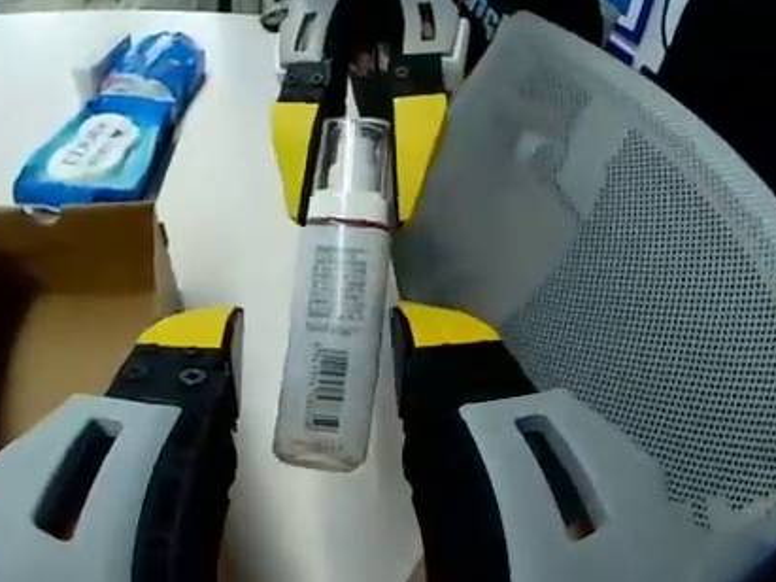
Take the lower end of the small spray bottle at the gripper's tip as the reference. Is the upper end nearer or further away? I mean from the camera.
further away
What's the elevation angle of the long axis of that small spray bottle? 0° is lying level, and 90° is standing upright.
26°
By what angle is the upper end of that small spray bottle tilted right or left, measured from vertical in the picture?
right by 7°
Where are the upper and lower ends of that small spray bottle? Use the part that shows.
x=355, y=118 and x=313, y=468
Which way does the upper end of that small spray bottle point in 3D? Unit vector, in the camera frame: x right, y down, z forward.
[0.07, -0.99, 0.15]
